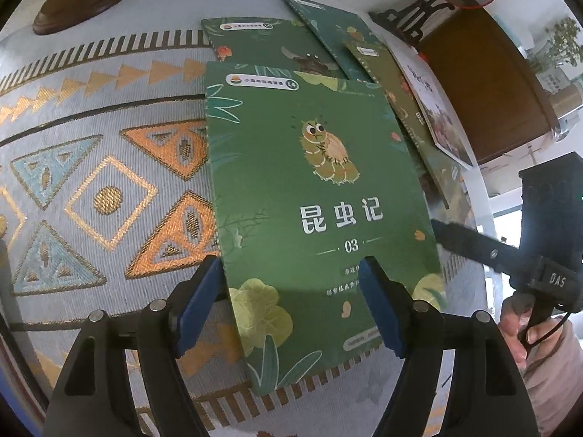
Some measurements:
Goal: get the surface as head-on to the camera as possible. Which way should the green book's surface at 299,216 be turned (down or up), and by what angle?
turn it 11 degrees down
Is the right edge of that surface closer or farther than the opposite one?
farther
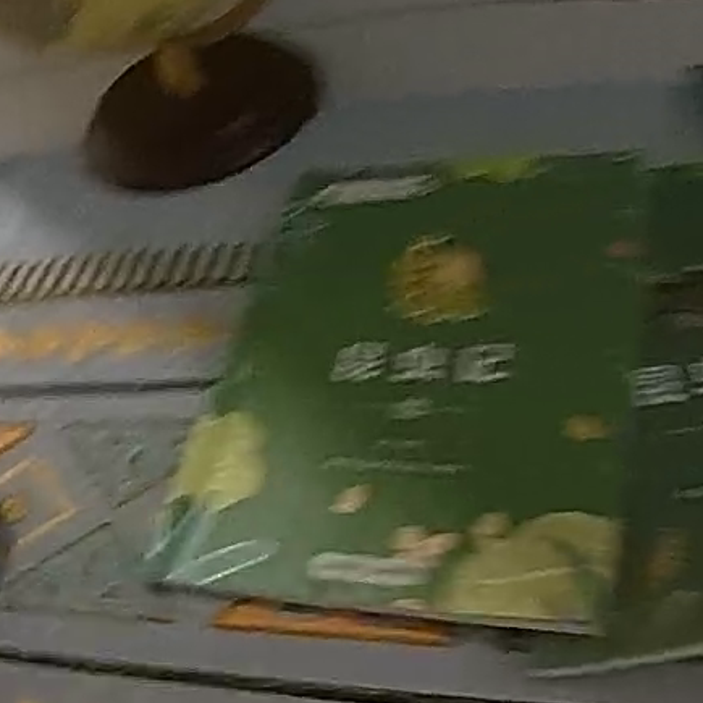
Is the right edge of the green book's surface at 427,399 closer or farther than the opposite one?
closer
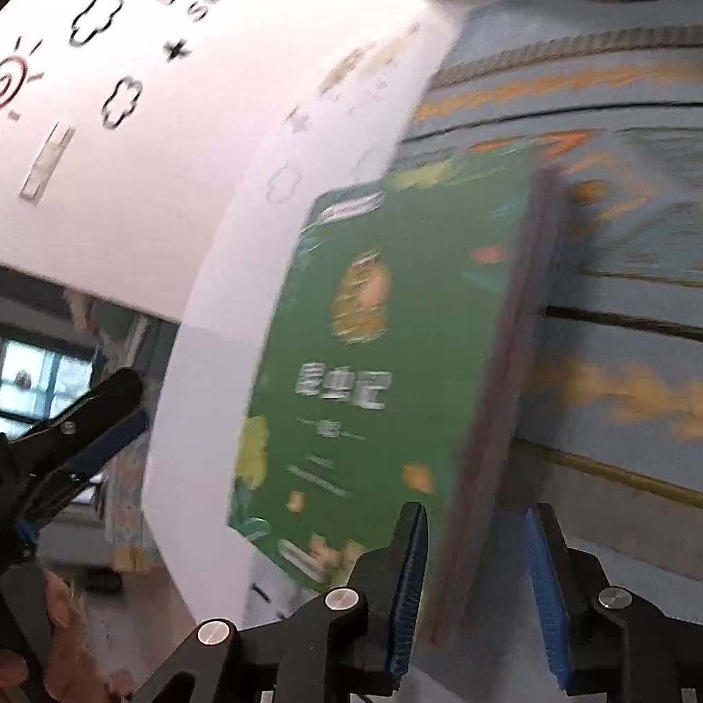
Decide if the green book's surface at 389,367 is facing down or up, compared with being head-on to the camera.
up
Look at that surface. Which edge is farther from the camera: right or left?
left
